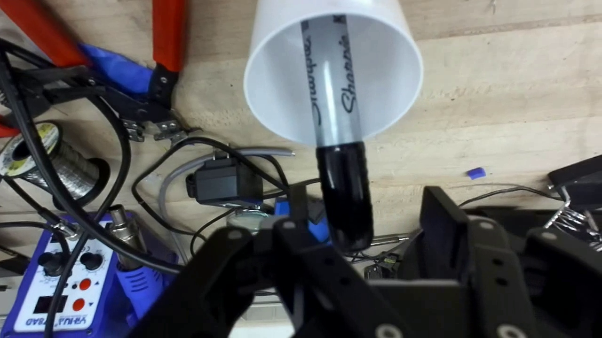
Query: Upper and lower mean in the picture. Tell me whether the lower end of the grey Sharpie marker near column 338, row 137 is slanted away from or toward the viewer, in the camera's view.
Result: away from the viewer
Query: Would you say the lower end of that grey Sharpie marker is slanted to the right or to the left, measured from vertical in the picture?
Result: to the right
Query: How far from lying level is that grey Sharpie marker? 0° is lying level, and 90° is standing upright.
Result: 37 degrees
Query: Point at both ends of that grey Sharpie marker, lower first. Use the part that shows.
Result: column 354, row 251 and column 321, row 16
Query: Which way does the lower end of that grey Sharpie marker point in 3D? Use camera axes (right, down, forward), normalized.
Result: x=0.17, y=0.93, z=0.33
